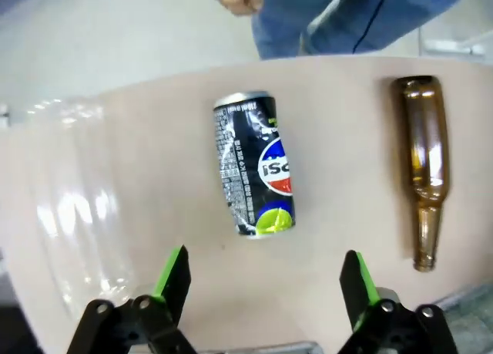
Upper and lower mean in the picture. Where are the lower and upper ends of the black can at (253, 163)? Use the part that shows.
(264, 235) and (240, 92)
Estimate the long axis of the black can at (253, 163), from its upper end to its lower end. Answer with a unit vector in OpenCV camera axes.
[0.17, 0.98, 0.13]
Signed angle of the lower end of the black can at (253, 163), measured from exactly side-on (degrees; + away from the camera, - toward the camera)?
5
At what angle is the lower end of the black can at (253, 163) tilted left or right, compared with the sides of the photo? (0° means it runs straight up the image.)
Right by 9 deg
